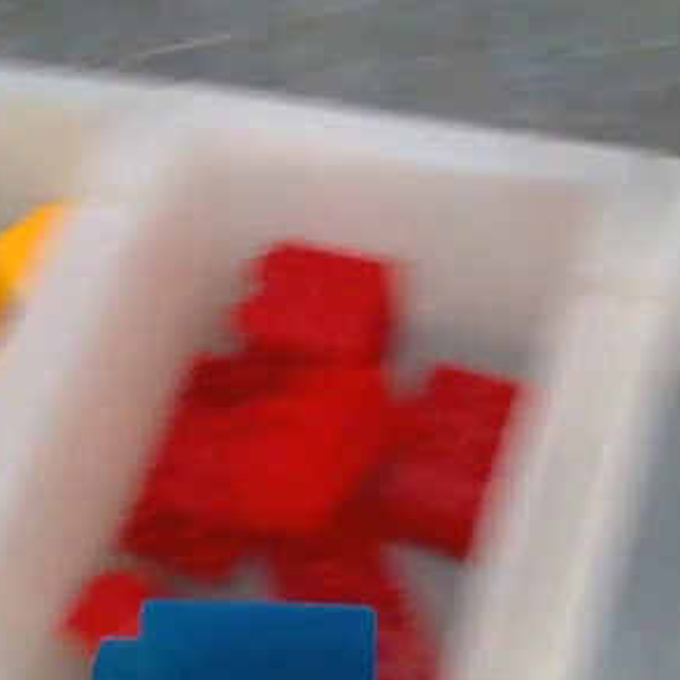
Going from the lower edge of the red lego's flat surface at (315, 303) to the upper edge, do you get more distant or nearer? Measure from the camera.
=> More distant.
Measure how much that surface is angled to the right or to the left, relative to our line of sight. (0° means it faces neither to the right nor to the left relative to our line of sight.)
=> 9° left.
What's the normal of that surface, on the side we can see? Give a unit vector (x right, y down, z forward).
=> [-0.10, -0.49, -0.86]
